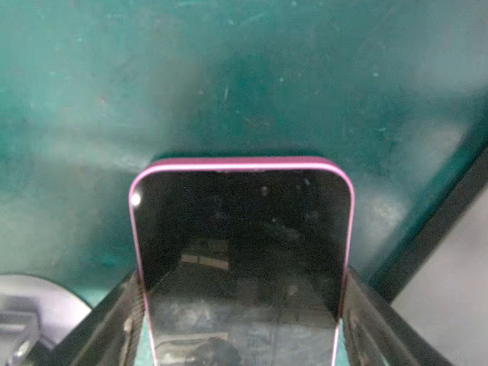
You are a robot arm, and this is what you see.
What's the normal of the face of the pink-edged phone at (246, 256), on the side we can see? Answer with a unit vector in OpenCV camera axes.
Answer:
(0.02, 0.42, -0.91)
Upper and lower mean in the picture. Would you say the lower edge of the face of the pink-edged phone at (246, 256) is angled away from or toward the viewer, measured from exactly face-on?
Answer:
away from the viewer
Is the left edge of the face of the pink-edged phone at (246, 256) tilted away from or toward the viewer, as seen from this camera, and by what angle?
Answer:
toward the viewer by 2 deg
